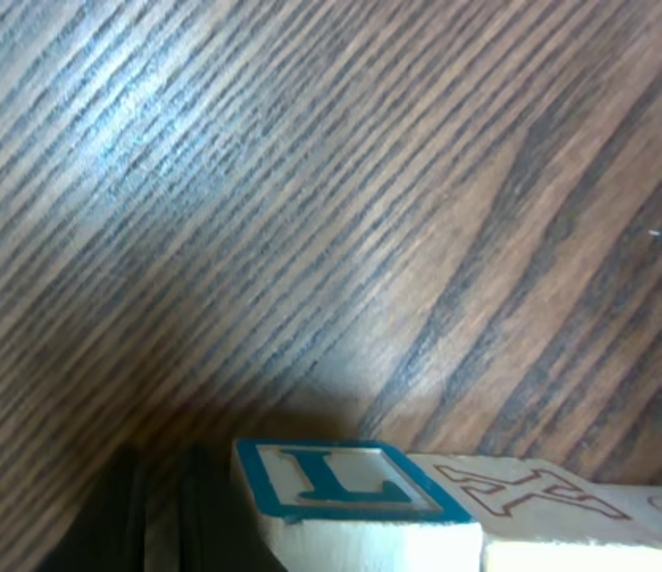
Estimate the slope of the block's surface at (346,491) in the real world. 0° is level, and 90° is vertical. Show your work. Normal (right, down, forward): [0.07, -0.99, -0.11]
Up: [0.29, 0.06, -0.95]
Result: 87°
